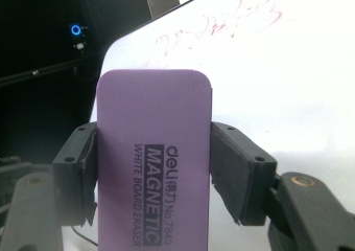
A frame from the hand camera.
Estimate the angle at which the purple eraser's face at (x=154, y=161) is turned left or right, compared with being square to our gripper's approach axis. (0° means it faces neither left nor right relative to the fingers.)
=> left by 2 degrees
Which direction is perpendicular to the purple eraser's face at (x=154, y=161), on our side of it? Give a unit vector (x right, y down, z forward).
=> [0.16, -0.05, -0.99]
